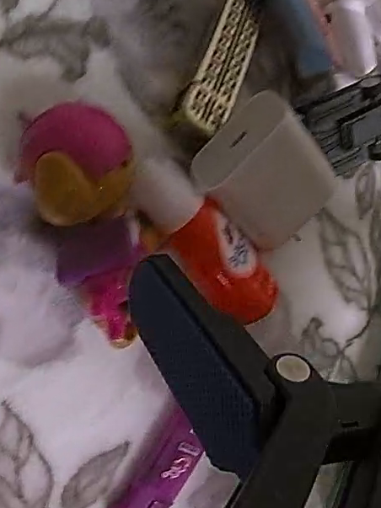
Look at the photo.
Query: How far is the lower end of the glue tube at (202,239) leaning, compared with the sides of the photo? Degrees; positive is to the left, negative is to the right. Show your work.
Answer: Ends: lower (261,319); upper (140,161)
Result: -38
